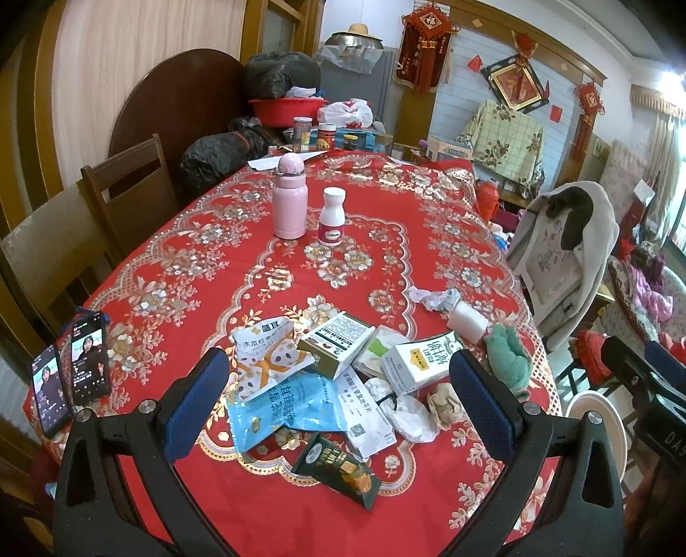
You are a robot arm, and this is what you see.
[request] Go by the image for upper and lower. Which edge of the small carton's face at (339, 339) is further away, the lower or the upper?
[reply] upper
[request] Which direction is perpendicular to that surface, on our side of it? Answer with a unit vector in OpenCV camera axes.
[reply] (0.30, -0.90, -0.32)
